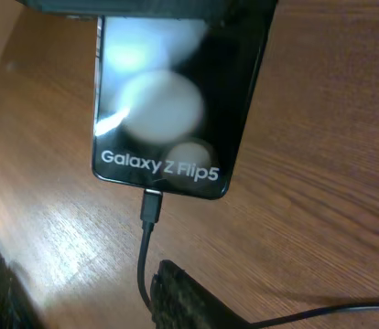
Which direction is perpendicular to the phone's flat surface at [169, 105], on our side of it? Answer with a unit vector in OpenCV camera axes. x=0.00, y=0.33, z=-0.95
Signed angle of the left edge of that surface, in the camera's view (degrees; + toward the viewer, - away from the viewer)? -3
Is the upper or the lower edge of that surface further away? lower
